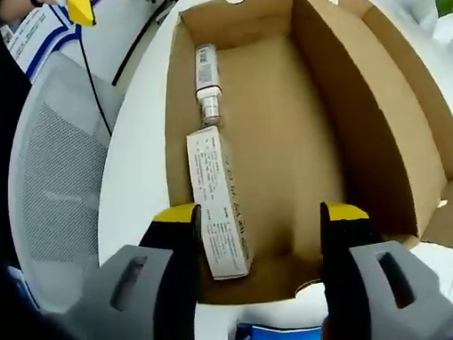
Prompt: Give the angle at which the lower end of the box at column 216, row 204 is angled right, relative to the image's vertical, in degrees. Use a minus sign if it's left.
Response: 12

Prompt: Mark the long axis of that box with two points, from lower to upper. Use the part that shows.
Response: column 235, row 277 and column 203, row 127

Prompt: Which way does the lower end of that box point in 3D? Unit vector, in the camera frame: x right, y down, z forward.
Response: x=0.18, y=0.96, z=-0.22

